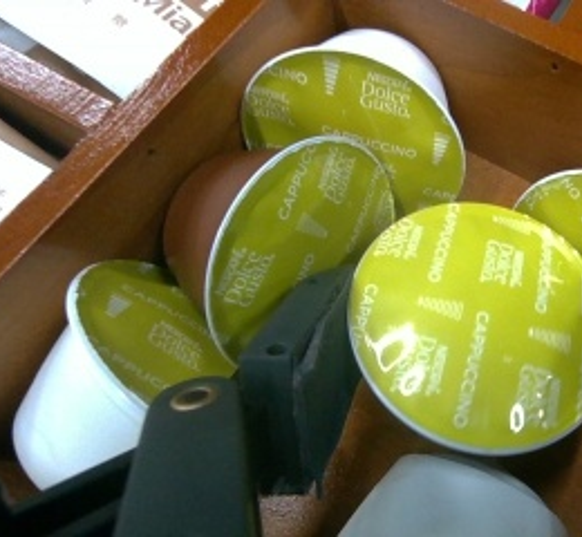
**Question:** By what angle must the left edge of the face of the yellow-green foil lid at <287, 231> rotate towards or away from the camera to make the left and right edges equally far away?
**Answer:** turn it 42 degrees away from the camera

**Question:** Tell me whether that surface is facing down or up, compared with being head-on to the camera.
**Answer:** down

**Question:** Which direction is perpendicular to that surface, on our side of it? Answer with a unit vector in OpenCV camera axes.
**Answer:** (0.66, 0.25, -0.71)

